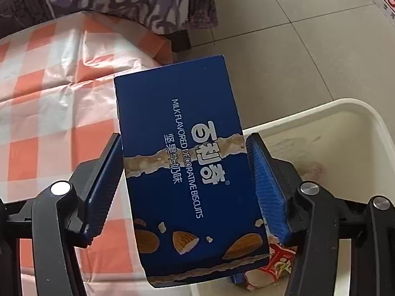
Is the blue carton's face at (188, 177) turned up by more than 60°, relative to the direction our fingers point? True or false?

False

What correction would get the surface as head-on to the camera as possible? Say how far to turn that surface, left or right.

Turn it right by 2°

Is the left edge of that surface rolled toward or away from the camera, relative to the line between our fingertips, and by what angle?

Away from the camera by 3°

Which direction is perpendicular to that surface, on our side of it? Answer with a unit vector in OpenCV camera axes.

[-0.01, -0.19, -0.98]

